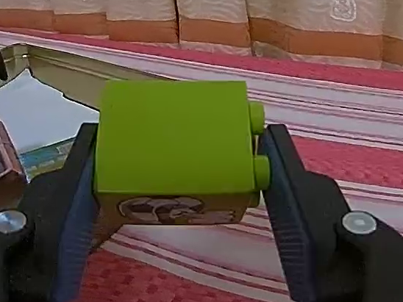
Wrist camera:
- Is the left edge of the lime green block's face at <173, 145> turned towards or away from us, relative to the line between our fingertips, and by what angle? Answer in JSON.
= {"direction": "away", "degrees": 1}
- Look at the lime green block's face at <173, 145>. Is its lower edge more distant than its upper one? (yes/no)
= No
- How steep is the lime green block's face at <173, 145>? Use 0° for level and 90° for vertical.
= 37 degrees
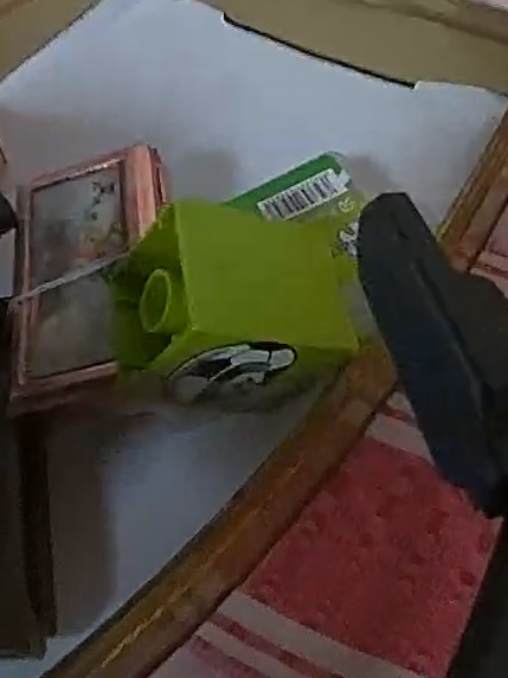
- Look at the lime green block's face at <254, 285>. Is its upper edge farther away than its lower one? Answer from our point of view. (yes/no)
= Yes
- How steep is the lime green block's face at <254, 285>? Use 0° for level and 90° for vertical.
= 39 degrees
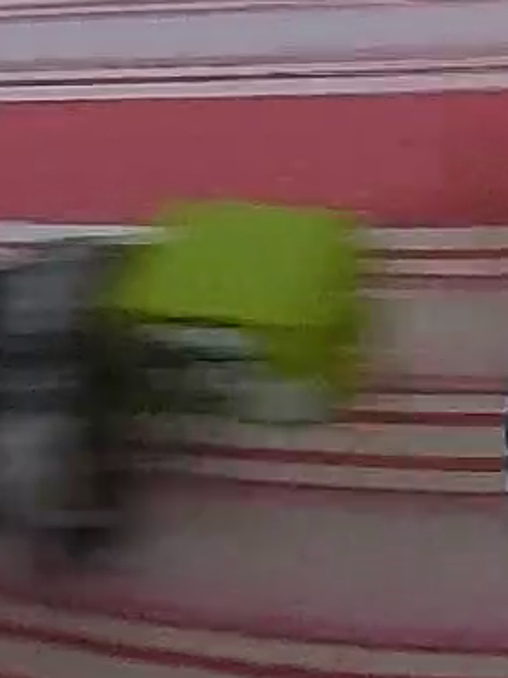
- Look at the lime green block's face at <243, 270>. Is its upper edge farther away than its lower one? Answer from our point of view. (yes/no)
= Yes
